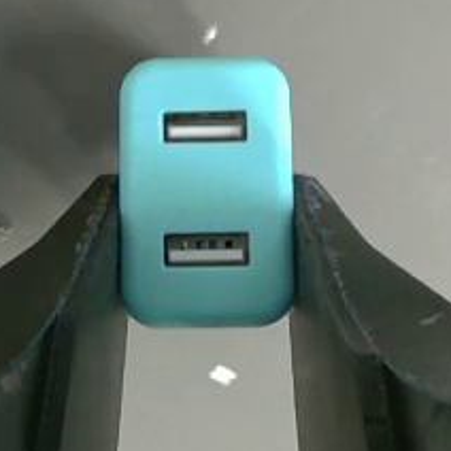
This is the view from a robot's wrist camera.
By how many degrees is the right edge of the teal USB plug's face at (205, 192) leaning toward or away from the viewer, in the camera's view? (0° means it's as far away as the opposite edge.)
1 degree away

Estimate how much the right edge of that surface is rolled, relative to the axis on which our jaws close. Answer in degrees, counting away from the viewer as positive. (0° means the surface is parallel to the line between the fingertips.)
2

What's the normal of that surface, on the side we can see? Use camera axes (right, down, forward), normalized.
(0.03, 0.03, -1.00)

